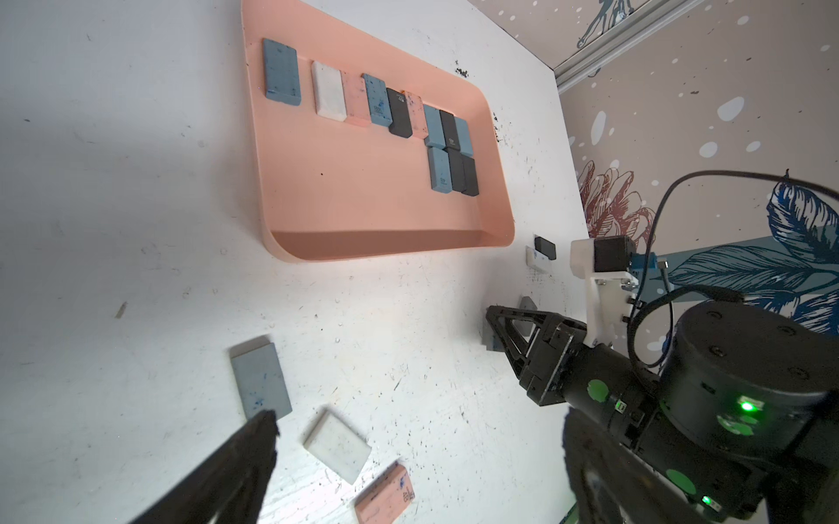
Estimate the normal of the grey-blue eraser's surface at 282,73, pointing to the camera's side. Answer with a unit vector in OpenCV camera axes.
[0.60, -0.21, -0.77]
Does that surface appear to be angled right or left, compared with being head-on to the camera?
right
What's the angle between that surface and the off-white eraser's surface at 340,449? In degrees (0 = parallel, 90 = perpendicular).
1 degree
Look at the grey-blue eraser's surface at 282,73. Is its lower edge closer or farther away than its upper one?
closer
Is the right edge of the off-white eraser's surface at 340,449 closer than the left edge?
nope
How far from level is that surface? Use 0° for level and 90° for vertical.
2 degrees
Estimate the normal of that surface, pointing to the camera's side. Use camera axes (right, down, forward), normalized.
[0.60, -0.19, -0.77]
